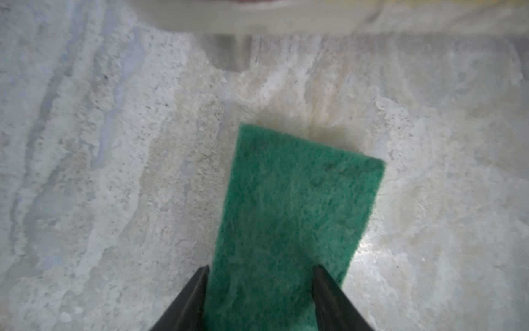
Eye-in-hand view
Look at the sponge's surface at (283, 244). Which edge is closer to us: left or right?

the left edge

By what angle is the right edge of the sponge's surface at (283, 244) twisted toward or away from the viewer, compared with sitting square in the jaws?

6 deg away from the viewer

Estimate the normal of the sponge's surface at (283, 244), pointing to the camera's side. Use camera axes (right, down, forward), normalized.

[0.14, 0.06, -0.99]

